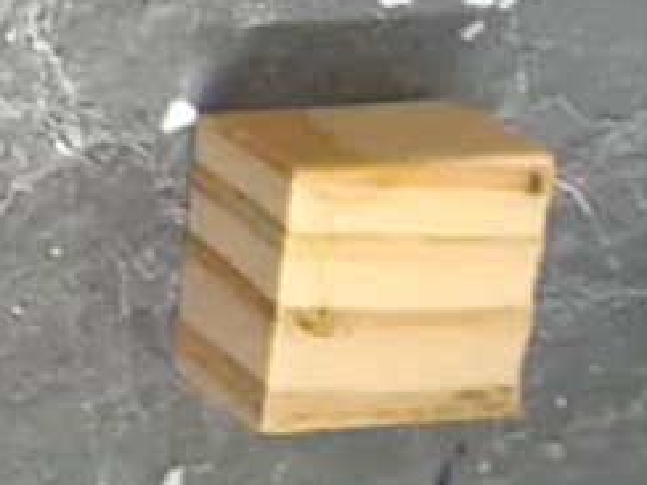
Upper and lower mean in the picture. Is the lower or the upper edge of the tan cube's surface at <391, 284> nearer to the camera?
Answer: upper
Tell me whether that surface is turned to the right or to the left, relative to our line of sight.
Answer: right
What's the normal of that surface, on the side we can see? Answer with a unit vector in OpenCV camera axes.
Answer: [0.63, 0.39, -0.68]
